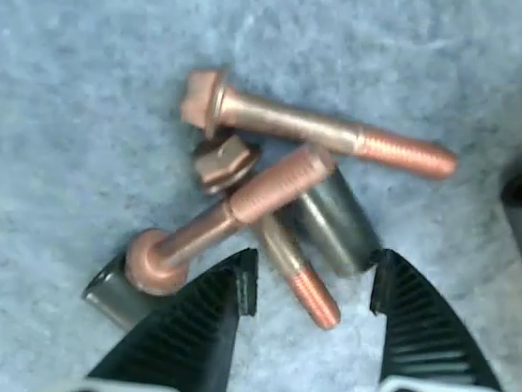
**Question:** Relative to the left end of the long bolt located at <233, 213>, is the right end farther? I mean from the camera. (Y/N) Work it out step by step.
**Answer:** Ends: right <328, 152>; left <129, 280>
Axis, left to right (right, down, forward): x=0.70, y=-0.45, z=-0.55
Result: N

